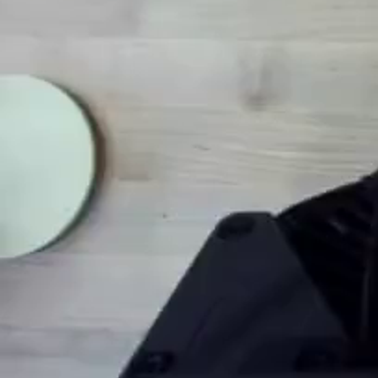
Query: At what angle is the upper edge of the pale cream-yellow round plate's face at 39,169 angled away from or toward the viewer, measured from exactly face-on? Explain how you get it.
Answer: Normal (right, down, forward): x=-0.57, y=-0.01, z=-0.82
Result: 3 degrees away from the viewer
